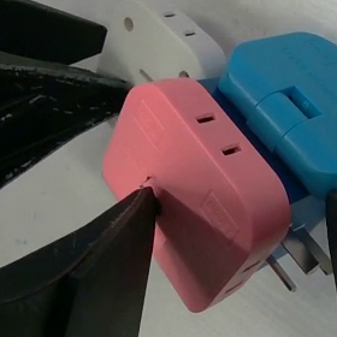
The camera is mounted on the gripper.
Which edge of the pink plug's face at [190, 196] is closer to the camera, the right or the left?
the right edge
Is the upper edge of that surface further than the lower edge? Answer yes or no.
no
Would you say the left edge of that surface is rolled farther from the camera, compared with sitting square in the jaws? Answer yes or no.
yes
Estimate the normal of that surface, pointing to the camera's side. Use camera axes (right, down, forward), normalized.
x=-0.76, y=0.21, z=-0.61
